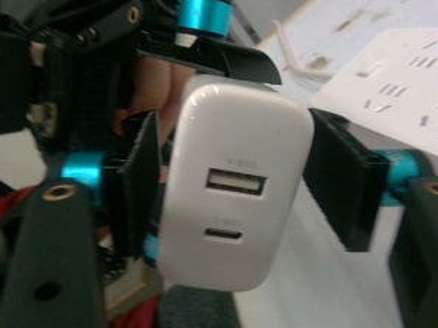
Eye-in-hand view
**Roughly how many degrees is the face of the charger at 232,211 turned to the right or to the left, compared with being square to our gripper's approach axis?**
Right by 1 degree.

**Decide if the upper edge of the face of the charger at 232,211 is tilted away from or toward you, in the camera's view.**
Toward.

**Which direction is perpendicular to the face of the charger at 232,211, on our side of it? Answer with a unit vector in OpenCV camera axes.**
x=0.07, y=0.33, z=-0.94

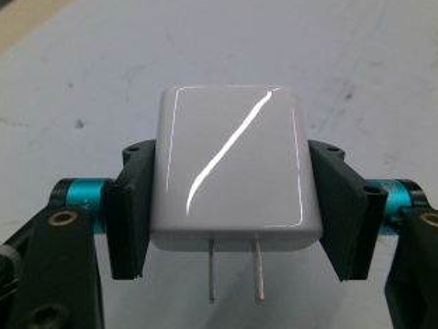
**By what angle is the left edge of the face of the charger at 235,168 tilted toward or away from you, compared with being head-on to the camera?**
Toward by 5 degrees.

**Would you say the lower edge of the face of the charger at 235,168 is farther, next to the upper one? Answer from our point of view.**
No.

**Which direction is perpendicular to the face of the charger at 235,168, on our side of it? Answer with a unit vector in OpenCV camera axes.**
x=0.03, y=-0.47, z=-0.88

